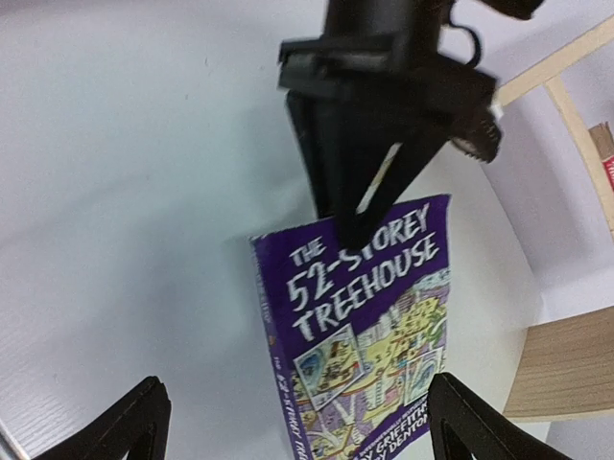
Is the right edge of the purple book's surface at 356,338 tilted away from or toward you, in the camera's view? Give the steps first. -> Normal (right, down, forward): x=0.53, y=0.06, z=-0.85
Result: away
